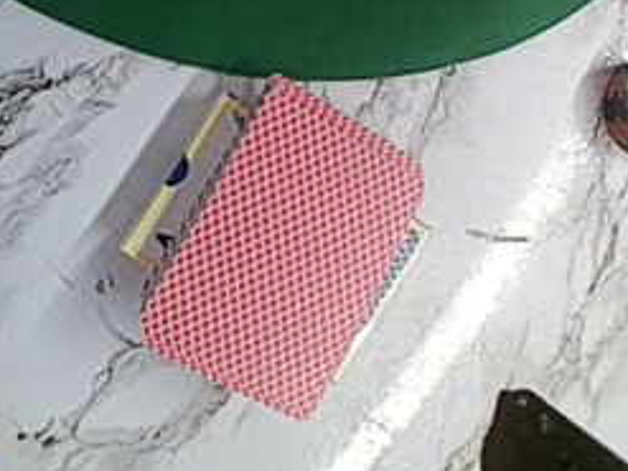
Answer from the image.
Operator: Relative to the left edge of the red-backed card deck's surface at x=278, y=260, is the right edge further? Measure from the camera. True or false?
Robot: True.
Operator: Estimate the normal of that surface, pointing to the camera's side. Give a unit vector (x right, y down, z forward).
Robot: (0.24, 0.04, -0.97)
